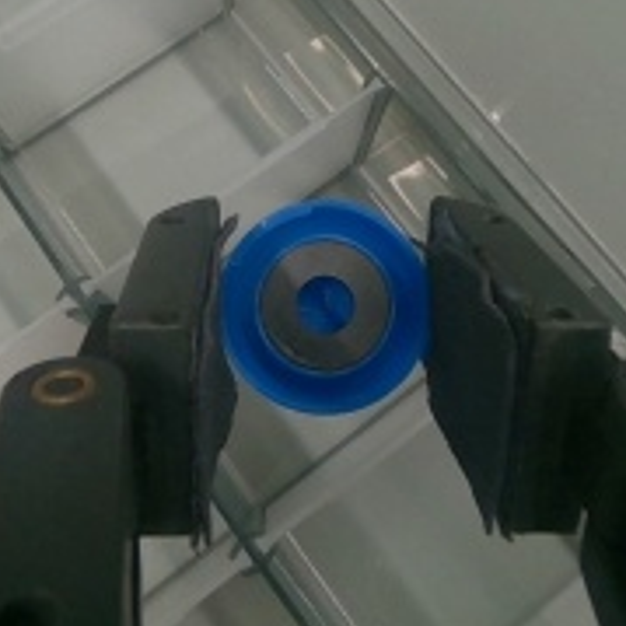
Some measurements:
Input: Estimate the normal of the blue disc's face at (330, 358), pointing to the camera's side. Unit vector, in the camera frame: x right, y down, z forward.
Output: (0.19, 0.09, -0.98)
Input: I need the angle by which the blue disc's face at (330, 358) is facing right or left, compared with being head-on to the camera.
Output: 12° right.
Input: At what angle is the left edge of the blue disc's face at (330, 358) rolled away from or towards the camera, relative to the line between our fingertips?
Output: 6° towards.
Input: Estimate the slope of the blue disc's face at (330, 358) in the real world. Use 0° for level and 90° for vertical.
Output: 15°.
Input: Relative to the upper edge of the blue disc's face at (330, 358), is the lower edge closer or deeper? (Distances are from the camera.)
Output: Deeper.
